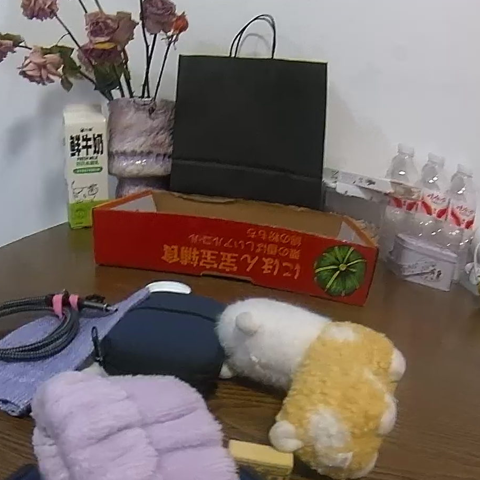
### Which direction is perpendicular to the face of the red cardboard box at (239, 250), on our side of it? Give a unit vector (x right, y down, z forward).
x=-0.10, y=0.25, z=-0.96

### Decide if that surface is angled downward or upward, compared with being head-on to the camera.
Down

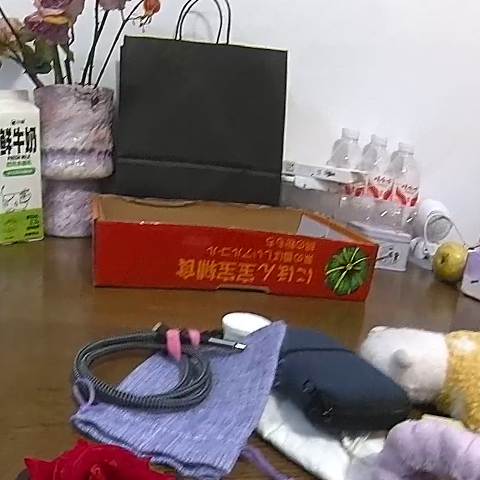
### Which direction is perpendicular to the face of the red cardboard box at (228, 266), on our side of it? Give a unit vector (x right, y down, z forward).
x=0.27, y=0.26, z=-0.93

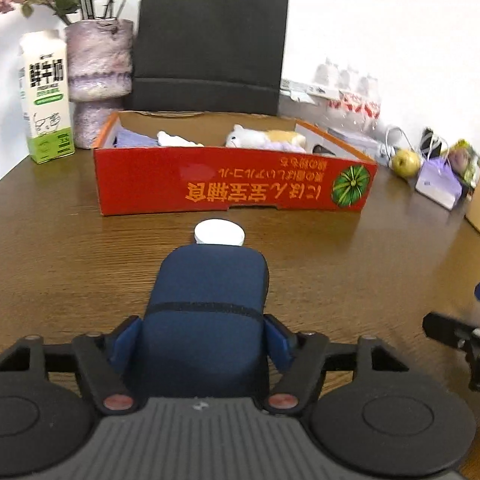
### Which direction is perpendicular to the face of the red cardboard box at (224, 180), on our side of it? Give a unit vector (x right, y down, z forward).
x=0.28, y=0.61, z=-0.74

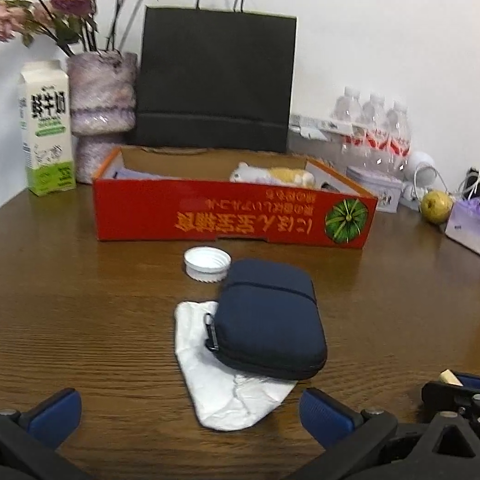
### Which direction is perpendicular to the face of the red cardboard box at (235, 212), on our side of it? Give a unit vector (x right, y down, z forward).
x=0.19, y=0.45, z=-0.87

